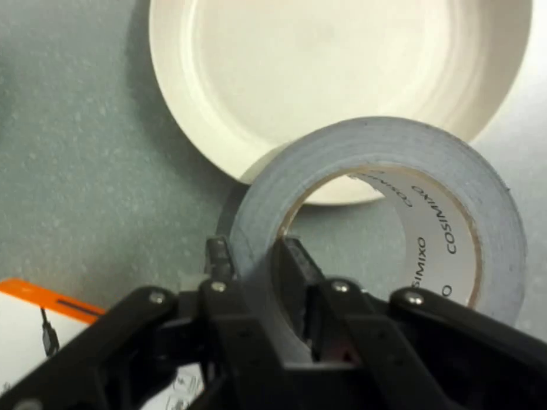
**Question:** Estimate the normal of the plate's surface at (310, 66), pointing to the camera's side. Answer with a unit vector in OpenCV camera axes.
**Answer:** (0.09, -0.01, -1.00)

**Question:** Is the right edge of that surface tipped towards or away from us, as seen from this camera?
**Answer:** Away

